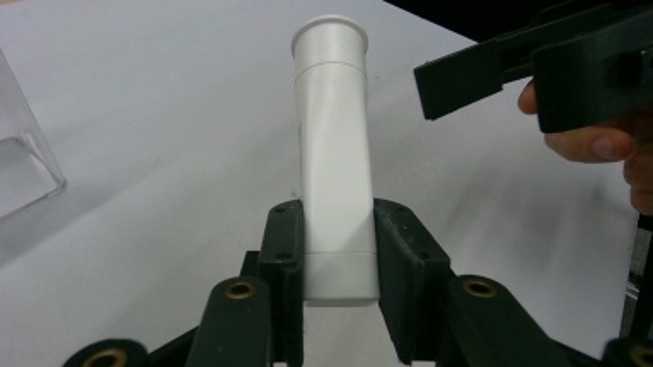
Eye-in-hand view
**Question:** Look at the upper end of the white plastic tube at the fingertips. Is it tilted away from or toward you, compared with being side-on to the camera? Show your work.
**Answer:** Ends: upper (326, 15); lower (343, 305)
Axis, lower to upper (right, down, forward): x=-0.04, y=-0.91, z=0.41
Result: away

